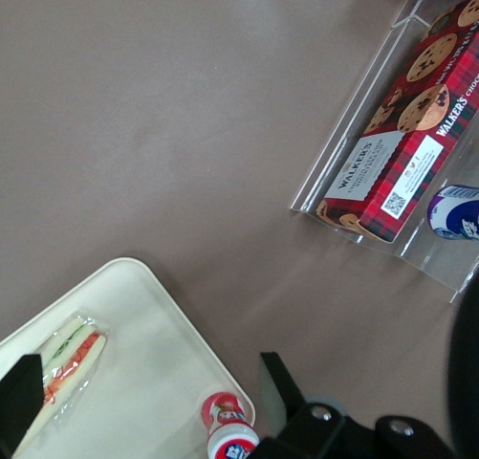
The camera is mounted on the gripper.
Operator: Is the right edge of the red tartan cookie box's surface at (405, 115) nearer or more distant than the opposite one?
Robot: nearer
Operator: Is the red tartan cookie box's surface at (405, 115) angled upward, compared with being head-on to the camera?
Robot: yes
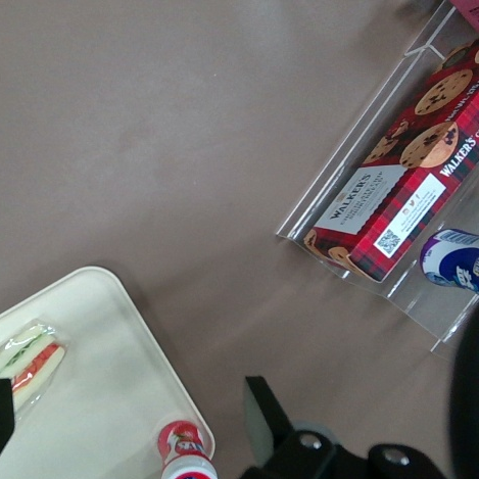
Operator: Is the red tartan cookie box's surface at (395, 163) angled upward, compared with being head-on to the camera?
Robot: yes
